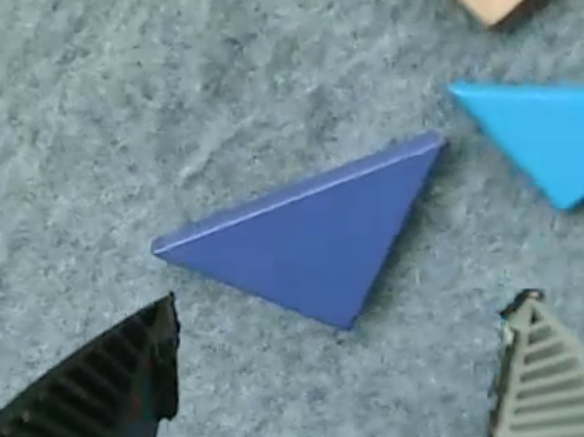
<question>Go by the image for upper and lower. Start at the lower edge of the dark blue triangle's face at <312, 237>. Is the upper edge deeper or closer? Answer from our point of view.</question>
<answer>Closer</answer>
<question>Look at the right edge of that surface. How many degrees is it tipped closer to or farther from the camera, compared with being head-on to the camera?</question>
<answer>Closer by 1 degree</answer>
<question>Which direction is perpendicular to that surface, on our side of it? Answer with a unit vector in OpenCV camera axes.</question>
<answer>(-0.04, 0.31, -0.95)</answer>
